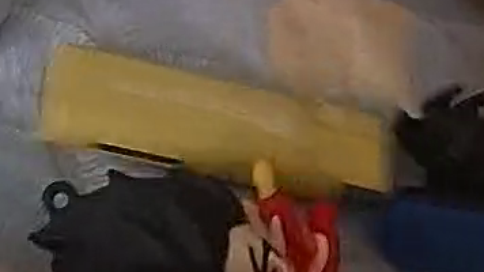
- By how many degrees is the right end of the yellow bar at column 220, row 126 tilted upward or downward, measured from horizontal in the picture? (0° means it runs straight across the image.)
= Down by 13 degrees
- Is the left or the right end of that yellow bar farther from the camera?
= Right
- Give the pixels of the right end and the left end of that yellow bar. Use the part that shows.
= column 397, row 168 and column 41, row 85
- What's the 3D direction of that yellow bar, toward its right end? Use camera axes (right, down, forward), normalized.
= (0.93, 0.21, 0.29)
